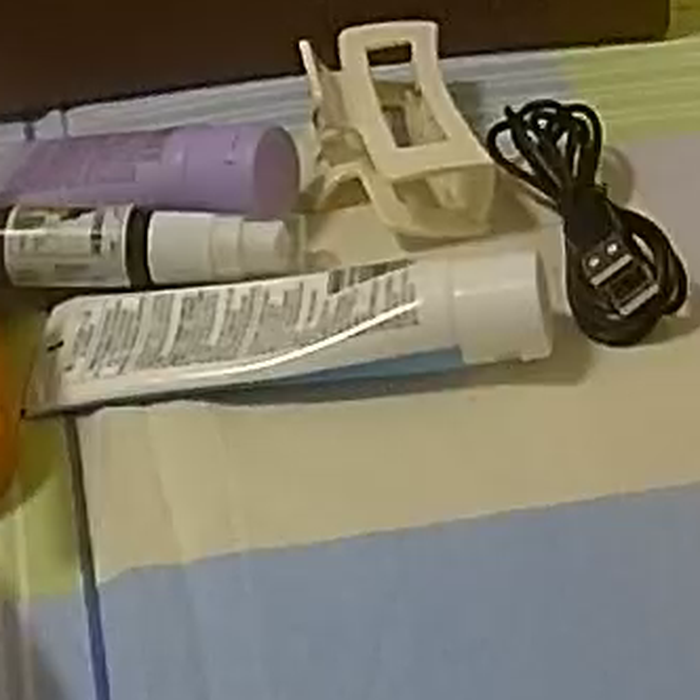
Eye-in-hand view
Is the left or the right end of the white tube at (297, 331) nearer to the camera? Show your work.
Ends: right (566, 294); left (30, 375)
Axis, left to right (right, down, forward): (0.95, -0.14, -0.26)
Result: The right end.
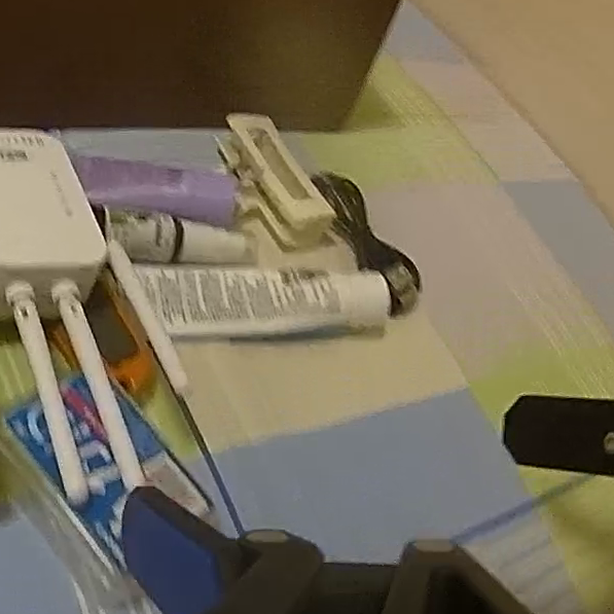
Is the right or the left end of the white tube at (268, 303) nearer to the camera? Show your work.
Ends: right (399, 300); left (135, 306)
Axis, left to right (right, down, forward): (0.95, -0.02, 0.30)
Result: The left end.
